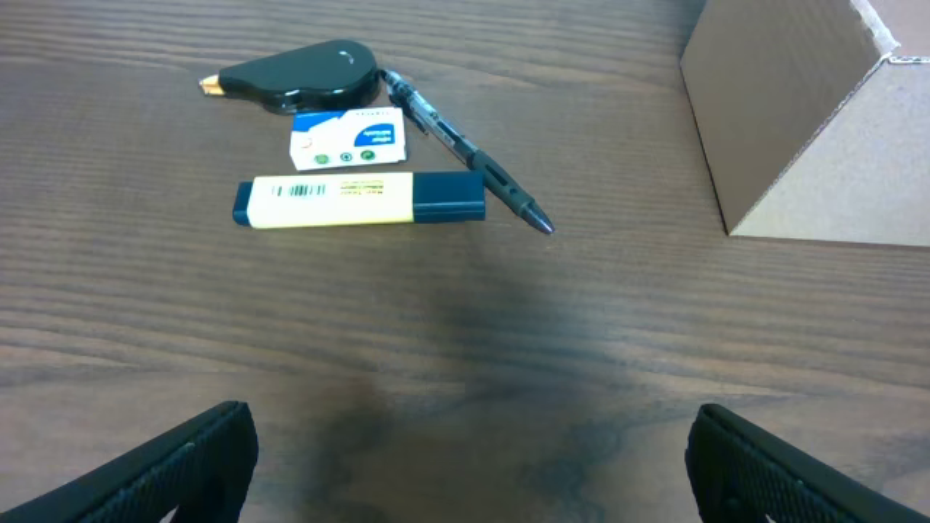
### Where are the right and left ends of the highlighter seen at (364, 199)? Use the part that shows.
(484, 197) and (231, 201)

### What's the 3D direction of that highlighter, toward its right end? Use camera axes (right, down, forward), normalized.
x=1.00, y=-0.02, z=0.01

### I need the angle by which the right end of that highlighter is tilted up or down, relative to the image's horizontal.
1 deg up.

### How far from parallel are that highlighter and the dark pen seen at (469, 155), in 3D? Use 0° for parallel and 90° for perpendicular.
51 deg.

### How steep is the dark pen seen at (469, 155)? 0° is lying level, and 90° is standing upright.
0 deg.

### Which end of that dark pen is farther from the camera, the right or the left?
The left end.

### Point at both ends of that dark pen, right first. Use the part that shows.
(553, 230) and (379, 74)

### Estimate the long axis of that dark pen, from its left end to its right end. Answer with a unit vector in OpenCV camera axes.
x=0.64, y=0.66, z=-0.38

